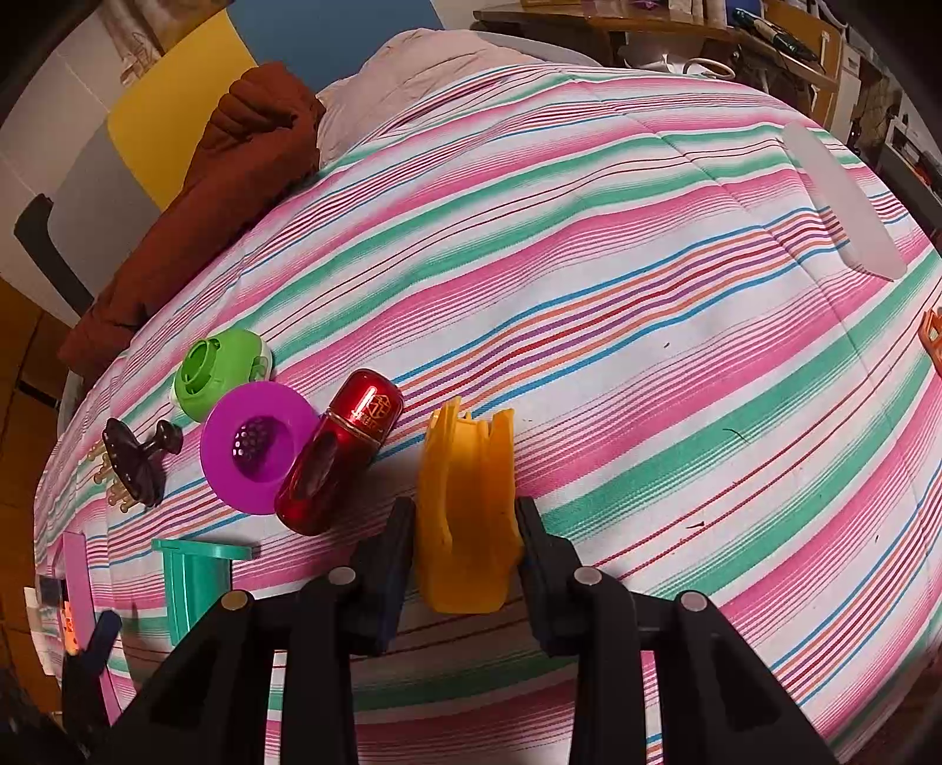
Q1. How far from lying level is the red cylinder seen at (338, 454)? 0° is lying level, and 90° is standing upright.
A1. 1 deg

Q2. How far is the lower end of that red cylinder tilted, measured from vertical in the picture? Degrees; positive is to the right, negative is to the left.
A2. -31

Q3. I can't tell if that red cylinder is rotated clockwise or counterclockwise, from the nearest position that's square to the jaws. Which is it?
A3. Clockwise

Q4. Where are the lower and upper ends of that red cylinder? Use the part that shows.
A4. (294, 531) and (385, 378)

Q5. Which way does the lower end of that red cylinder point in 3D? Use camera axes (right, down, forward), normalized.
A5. x=-0.52, y=0.83, z=-0.22

